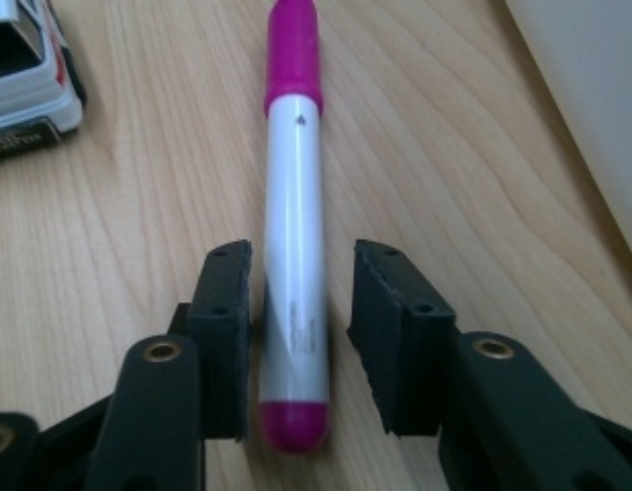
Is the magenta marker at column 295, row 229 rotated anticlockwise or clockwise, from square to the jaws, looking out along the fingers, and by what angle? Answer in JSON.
{"direction": "clockwise", "degrees": 1}

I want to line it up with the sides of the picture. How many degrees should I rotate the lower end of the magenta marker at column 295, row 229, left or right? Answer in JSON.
{"turn": "none", "degrees": 0}

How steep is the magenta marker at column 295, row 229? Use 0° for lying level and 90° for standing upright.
2 deg.

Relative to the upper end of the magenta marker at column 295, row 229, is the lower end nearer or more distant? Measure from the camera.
Nearer.

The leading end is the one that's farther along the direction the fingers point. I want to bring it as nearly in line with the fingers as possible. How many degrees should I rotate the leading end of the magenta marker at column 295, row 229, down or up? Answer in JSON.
{"turn": "down", "degrees": 49}

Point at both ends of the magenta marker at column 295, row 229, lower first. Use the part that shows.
column 296, row 451 and column 293, row 0

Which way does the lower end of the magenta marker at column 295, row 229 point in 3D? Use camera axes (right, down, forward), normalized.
[0.02, 0.92, -0.39]

